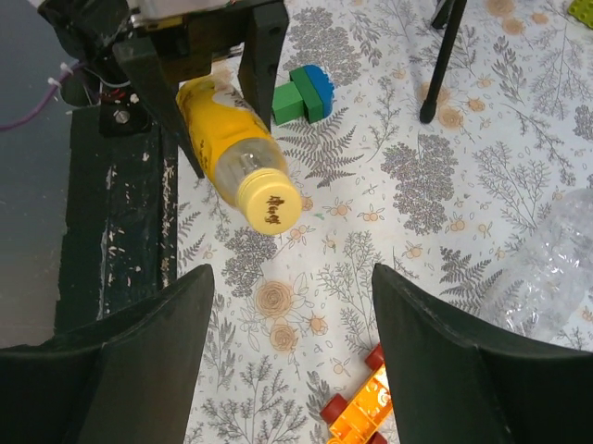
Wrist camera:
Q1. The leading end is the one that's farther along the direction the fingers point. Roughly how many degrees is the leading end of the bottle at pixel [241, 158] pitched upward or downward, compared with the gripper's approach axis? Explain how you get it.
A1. Ends: upper [194, 77]; lower [285, 231]
Axis, lower to upper (right, down, forward): (-0.41, -0.64, 0.65)
Fingers: (0.01, -0.76, 0.65)
Result: down by 4 degrees

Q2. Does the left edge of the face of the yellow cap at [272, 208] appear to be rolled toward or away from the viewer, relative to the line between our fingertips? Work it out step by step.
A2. Normal (right, down, forward): (0.31, 0.43, -0.85)
Line between the fingertips: (1.00, 0.00, -0.01)
Result: toward

